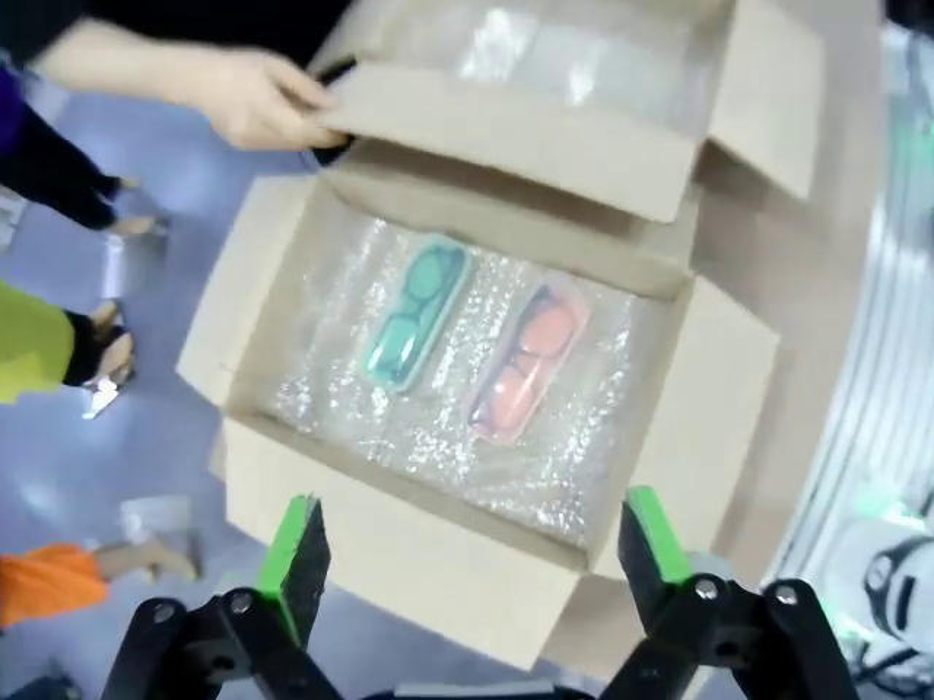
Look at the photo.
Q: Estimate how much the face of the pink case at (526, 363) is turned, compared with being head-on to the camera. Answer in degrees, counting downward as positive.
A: -9
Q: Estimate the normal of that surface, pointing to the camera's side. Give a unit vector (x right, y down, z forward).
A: [-0.21, -0.17, -0.96]
